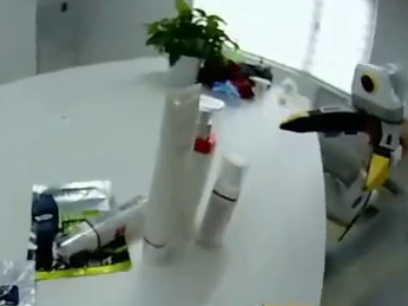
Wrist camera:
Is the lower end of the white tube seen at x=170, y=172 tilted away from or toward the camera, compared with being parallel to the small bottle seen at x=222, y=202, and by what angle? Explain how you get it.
Ends: lower x=153, y=262; upper x=184, y=83
Axis, upper to lower (right, down, forward): [-0.21, 0.86, 0.46]
Other ends: lower x=205, y=247; upper x=237, y=156
Other axis, upper to lower: [-0.23, 0.89, 0.39]
Result: Away by 4 degrees.

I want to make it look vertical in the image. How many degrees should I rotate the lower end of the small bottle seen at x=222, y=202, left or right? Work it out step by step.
Ends: lower x=205, y=247; upper x=237, y=156
Result: Turn it right by 20 degrees.

